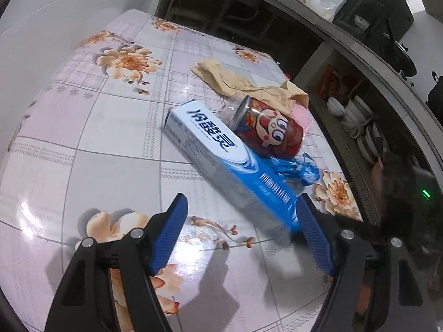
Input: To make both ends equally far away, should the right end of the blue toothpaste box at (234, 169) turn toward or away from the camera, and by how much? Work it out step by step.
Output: Ends: right (299, 229); left (171, 108)
Axis, left to right (right, down, forward): x=0.72, y=0.69, z=-0.07
Result: turn it 1° away from the camera
